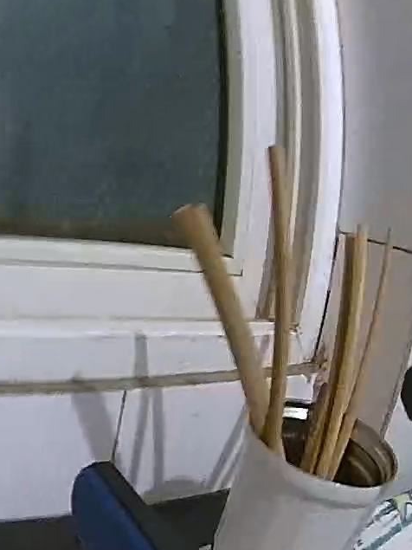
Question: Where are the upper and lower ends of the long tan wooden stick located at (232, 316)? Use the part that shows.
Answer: (187, 204) and (265, 432)

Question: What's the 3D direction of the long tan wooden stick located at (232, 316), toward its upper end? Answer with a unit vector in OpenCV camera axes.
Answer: (-0.37, -0.88, -0.30)

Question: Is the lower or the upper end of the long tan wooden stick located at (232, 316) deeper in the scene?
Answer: lower

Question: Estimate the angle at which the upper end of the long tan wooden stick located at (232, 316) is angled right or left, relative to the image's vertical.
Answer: left by 19°

